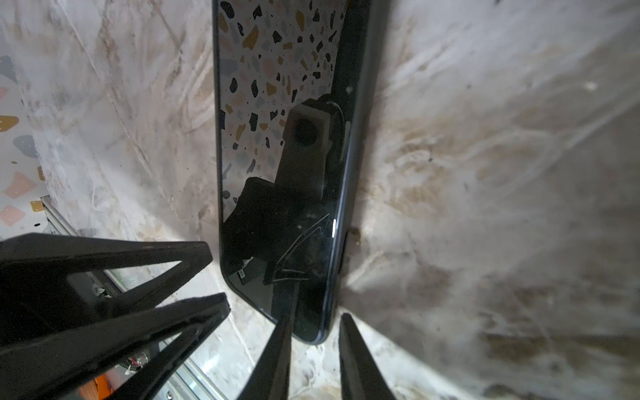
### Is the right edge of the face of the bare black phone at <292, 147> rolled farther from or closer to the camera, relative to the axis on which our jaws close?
closer

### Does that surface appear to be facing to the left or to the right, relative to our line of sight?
left

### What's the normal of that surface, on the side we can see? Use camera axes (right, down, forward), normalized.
x=-0.49, y=0.21, z=-0.85

